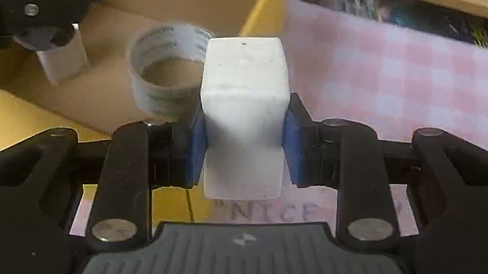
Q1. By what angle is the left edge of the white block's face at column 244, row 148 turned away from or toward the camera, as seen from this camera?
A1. away by 2°

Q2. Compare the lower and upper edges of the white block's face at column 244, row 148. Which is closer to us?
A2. upper

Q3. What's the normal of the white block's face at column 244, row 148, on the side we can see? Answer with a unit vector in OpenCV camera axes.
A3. (-0.03, 0.61, -0.79)

